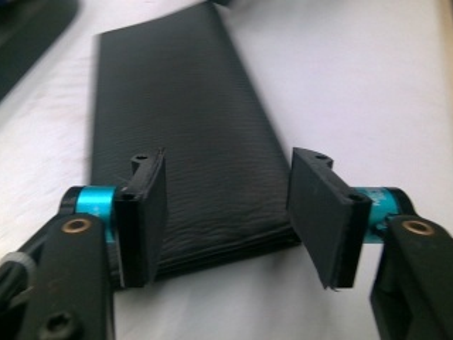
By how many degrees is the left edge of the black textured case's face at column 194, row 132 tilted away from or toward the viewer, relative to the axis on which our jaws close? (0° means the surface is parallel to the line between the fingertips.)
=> 13 degrees away from the viewer.
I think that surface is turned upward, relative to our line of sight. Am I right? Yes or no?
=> Yes.
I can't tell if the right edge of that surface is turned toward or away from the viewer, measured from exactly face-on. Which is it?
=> Toward the viewer.
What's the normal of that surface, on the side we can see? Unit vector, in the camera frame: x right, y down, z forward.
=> x=-0.15, y=-0.56, z=-0.82
